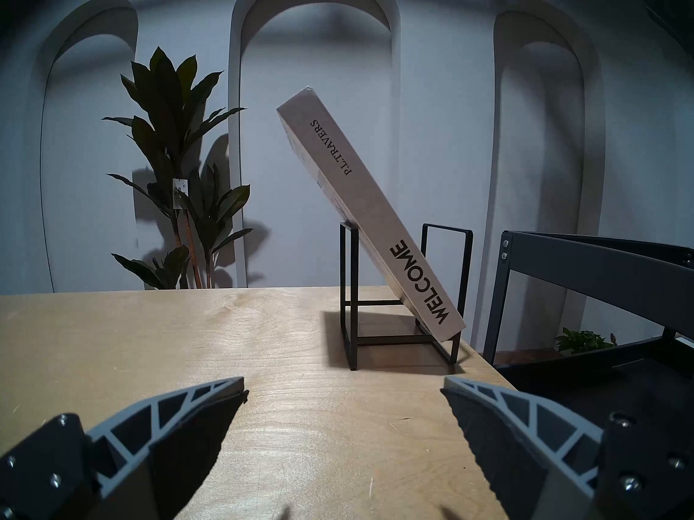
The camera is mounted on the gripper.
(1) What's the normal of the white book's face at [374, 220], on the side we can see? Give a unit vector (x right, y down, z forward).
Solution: (0.08, 0.18, -0.98)
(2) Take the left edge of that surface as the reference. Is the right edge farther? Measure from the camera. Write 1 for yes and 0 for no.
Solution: 1
